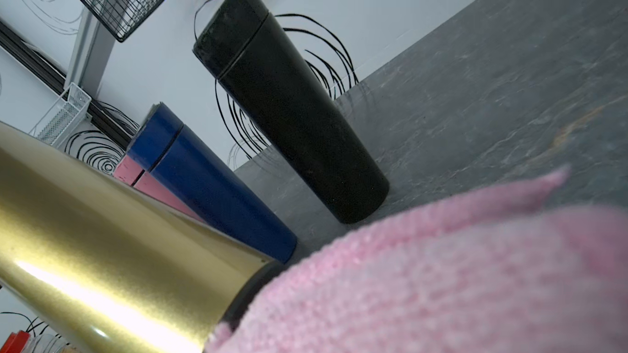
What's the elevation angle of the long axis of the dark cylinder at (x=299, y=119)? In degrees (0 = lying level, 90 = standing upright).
88 degrees.
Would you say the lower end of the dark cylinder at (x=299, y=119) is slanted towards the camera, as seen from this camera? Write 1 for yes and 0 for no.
0
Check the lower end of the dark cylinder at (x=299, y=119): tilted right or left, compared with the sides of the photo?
Right.
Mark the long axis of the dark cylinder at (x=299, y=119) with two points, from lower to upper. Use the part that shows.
(x=369, y=215) and (x=218, y=8)
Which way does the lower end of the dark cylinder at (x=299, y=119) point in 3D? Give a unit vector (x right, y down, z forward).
(0.59, 0.69, 0.42)
